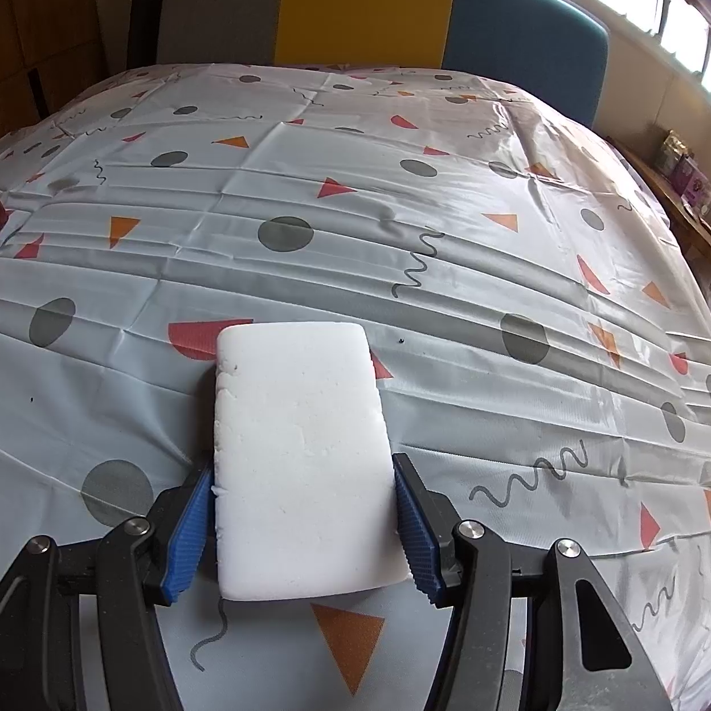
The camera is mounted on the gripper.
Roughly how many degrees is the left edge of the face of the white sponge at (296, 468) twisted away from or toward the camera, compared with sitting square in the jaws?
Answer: 3° toward the camera.
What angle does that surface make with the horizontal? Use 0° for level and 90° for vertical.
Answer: 2°.
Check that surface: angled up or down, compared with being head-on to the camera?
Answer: Up.
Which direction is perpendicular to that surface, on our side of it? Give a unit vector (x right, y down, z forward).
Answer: [0.18, -0.50, -0.85]
